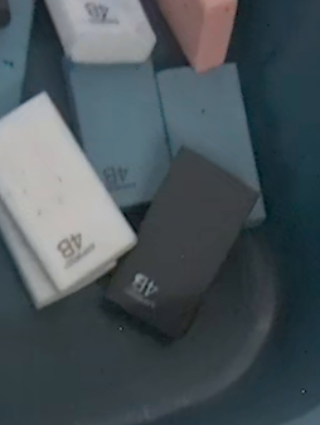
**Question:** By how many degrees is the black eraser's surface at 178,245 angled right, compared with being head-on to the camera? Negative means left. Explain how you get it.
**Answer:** Normal (right, down, forward): [0.06, 0.02, -1.00]
Result: 5

